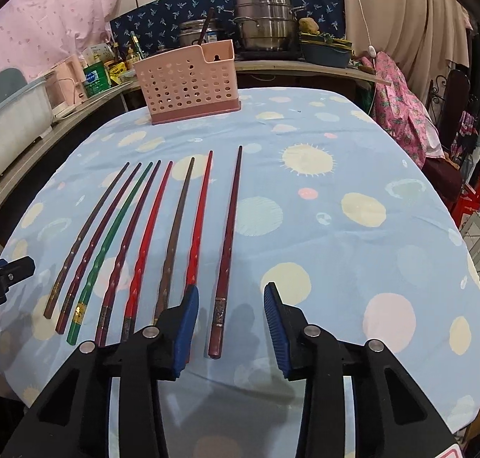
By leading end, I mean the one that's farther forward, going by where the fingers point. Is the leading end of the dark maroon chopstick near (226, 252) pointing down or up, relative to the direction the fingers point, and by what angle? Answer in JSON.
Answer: {"direction": "up", "degrees": 38}
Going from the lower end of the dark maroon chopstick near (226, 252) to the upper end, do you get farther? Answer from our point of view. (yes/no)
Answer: yes
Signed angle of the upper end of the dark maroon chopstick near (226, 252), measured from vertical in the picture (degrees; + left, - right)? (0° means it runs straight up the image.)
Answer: -7
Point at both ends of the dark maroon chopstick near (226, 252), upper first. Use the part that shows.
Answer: (240, 145) and (213, 359)
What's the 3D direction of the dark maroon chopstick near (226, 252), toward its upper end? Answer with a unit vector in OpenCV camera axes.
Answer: (0.07, -0.77, 0.63)
